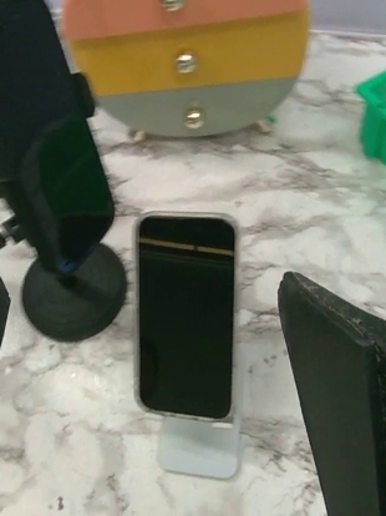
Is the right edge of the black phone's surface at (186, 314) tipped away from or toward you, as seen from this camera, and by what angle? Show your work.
Normal (right, down, forward): x=-0.17, y=0.22, z=-0.96
Result: Toward by 11°.
